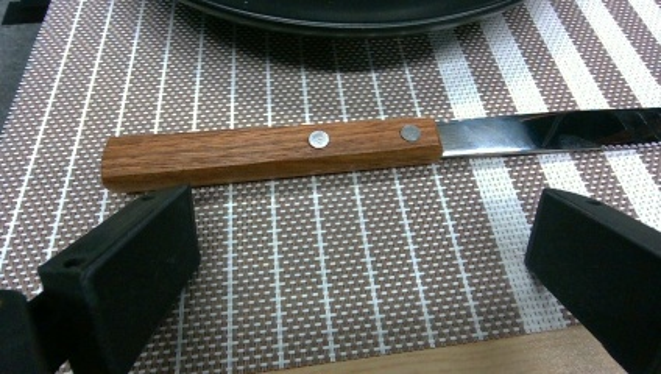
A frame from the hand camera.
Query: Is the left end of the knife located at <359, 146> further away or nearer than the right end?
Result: Nearer.
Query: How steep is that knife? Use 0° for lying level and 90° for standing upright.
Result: 4 degrees.
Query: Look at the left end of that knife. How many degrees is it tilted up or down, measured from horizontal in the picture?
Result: 5 degrees down.
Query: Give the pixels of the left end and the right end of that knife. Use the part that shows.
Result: <100, 167> and <660, 122>
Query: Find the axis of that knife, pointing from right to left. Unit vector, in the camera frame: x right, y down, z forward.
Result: x=-0.99, y=0.09, z=-0.12
